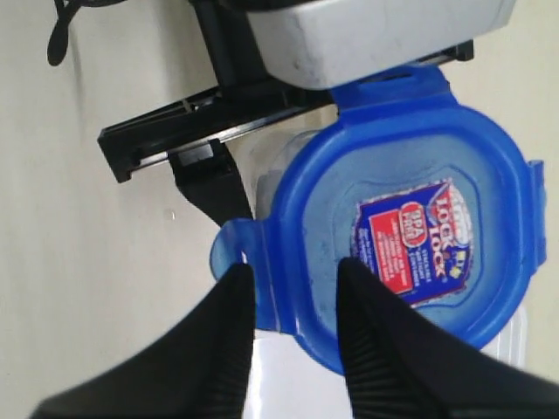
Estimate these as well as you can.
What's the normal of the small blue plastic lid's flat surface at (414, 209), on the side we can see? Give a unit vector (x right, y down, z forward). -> x=0.24, y=0.19, z=-0.95
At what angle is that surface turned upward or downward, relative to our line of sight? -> 13 degrees downward
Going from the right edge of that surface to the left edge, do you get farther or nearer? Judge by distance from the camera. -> nearer
